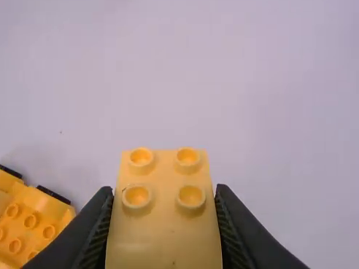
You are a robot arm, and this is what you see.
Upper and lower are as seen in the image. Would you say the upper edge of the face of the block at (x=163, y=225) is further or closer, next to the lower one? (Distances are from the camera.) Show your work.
Normal (right, down, forward): x=0.07, y=-0.64, z=-0.77
Result: Further.
